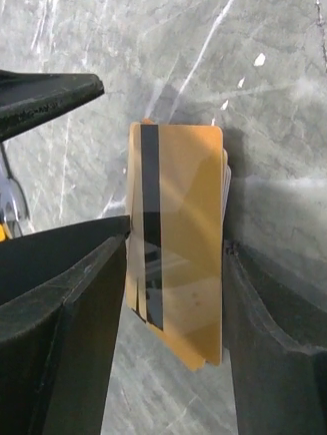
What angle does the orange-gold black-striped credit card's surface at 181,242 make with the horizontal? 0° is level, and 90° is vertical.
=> 12°
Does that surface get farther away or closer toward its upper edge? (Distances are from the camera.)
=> closer
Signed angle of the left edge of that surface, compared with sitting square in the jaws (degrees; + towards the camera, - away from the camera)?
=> -39
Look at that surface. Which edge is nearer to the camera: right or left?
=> right
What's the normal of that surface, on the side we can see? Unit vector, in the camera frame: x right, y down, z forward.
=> x=-0.68, y=0.18, z=-0.71
